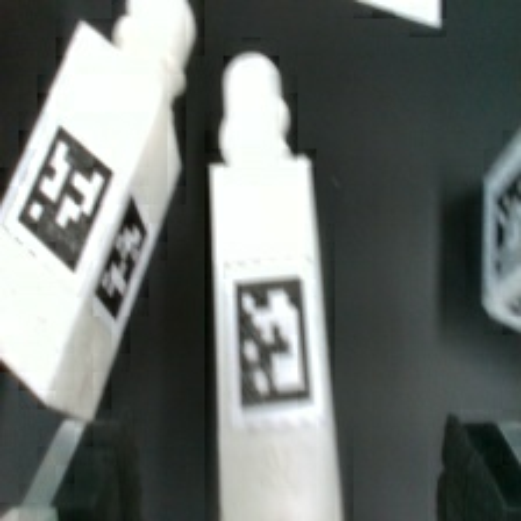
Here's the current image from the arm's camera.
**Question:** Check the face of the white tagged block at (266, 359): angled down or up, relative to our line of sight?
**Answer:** Up.

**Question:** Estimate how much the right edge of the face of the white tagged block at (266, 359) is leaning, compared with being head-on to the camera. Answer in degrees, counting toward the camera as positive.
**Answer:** -3

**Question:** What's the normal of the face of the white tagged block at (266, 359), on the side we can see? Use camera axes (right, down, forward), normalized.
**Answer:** (0.03, -0.34, -0.94)

